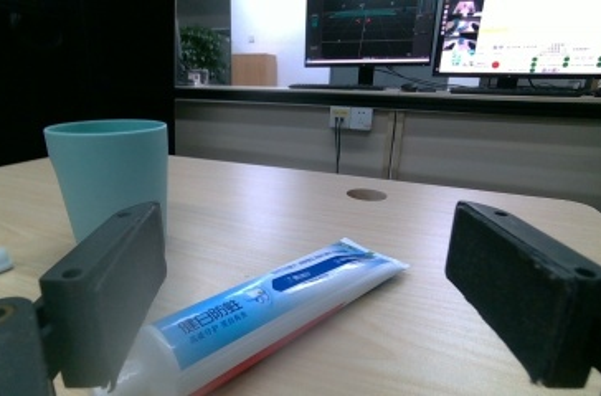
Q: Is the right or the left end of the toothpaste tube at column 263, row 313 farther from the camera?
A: The right end.
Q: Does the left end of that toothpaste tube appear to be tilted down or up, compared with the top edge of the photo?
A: Down.
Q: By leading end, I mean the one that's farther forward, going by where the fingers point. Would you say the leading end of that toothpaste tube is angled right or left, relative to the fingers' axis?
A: Right.
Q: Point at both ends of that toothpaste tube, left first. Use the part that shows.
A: column 111, row 392 and column 395, row 245
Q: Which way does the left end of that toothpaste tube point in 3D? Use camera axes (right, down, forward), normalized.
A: [-0.64, 0.14, -0.76]
